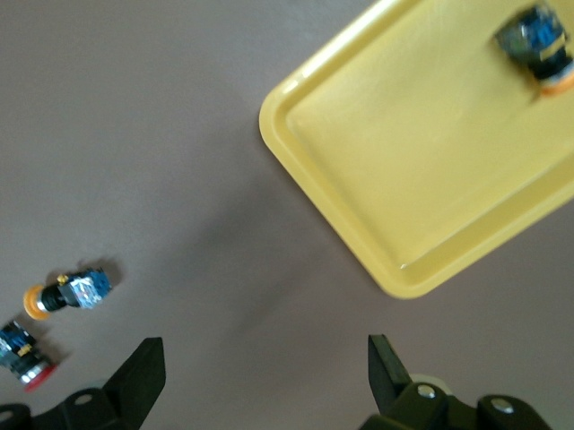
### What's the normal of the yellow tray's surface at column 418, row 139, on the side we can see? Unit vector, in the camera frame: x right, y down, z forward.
(0.01, 0.30, -0.95)

